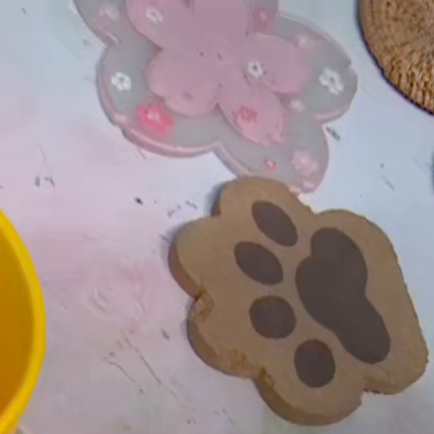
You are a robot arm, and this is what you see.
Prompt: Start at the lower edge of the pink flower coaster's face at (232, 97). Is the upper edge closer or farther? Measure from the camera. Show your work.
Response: Normal (right, down, forward): (0.46, -0.67, -0.58)
Result: farther

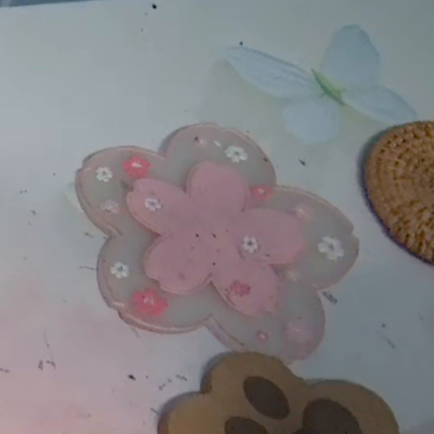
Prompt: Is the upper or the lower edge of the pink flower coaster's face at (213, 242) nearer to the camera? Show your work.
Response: Normal (right, down, forward): (0.53, -0.64, -0.56)
Result: the lower edge

